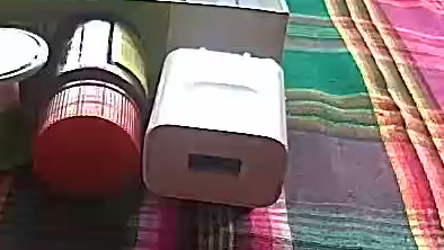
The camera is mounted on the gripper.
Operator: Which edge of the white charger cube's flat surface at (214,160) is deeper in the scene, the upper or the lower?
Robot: Lower
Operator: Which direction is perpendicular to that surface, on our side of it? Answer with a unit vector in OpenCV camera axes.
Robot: [-0.03, 0.49, -0.87]
